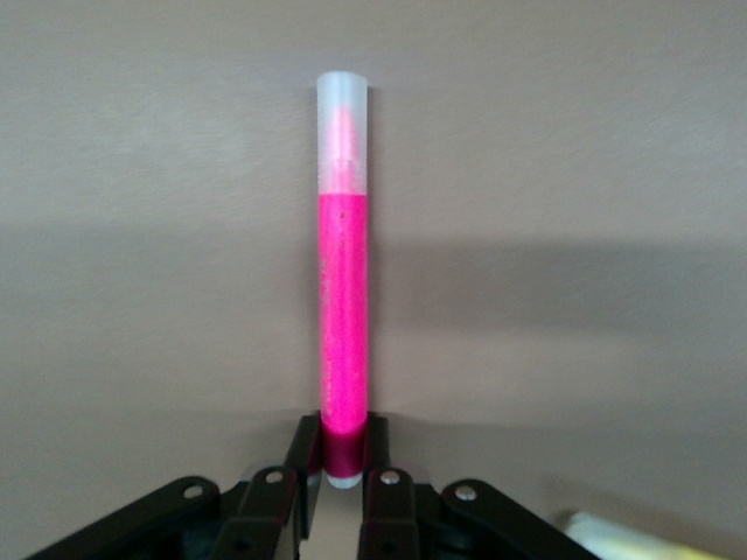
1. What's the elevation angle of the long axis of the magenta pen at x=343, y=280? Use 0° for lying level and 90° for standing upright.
3°
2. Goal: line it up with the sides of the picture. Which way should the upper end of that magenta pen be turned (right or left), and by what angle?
turn it 1° right
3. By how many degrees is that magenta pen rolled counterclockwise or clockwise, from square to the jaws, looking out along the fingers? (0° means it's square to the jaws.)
0°
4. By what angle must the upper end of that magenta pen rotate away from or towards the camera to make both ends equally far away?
turn it 8° away from the camera
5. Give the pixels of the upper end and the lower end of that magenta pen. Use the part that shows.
x=341, y=71 and x=346, y=488
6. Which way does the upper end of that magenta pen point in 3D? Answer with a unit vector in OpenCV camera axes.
x=-0.01, y=-0.99, z=-0.11
